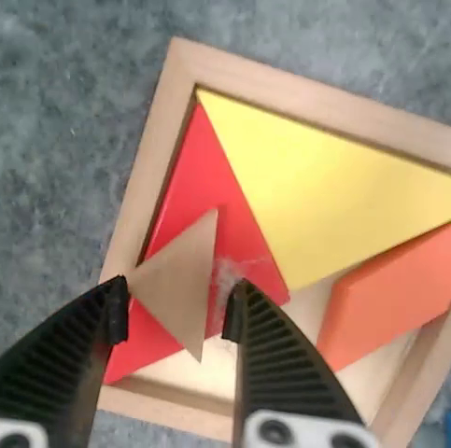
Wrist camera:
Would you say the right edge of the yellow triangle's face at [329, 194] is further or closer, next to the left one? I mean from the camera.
further
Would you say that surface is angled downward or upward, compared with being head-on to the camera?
down
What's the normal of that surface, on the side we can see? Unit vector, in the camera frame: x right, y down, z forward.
[0.14, 0.26, -0.96]
